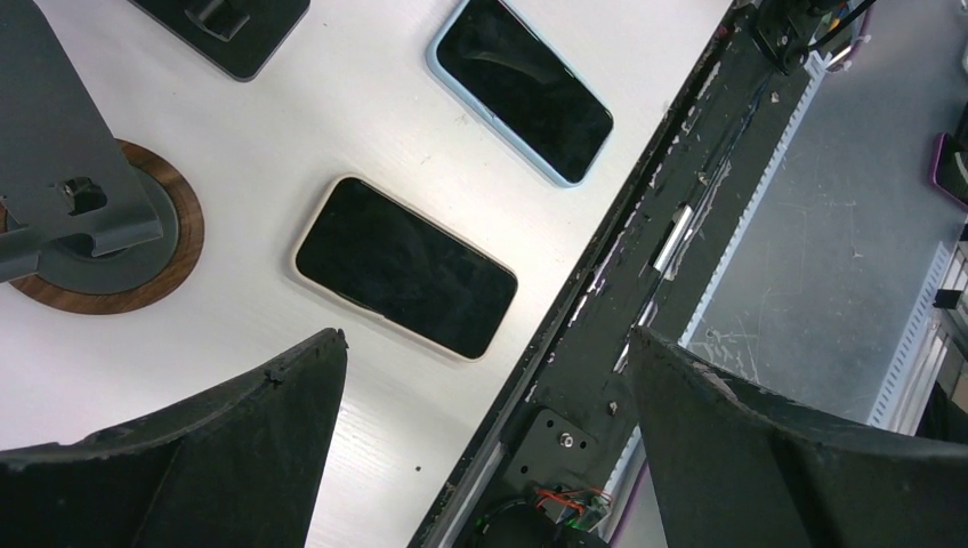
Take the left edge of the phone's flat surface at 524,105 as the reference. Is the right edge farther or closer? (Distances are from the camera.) farther
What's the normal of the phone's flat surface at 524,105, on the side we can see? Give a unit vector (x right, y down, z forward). x=0.41, y=0.09, z=-0.91
